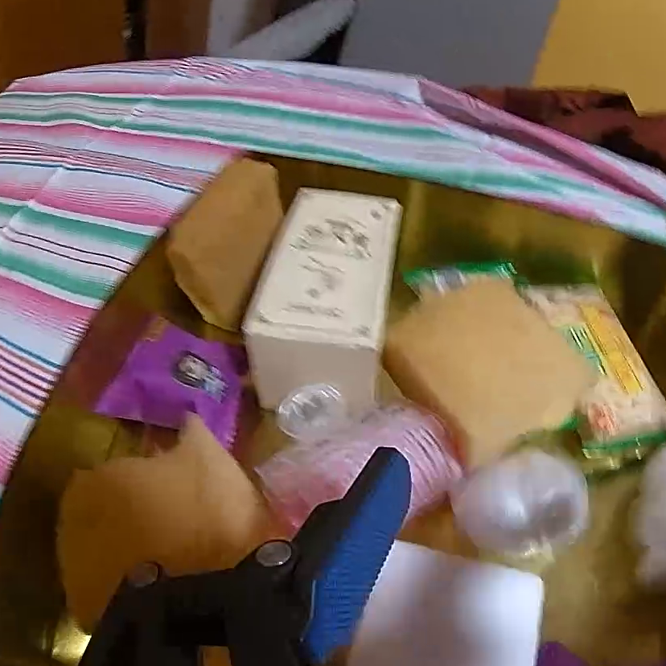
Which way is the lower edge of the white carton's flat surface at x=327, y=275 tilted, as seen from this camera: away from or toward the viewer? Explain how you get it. Normal (right, down, forward): x=0.01, y=-0.66, z=-0.75
Result: Toward the viewer
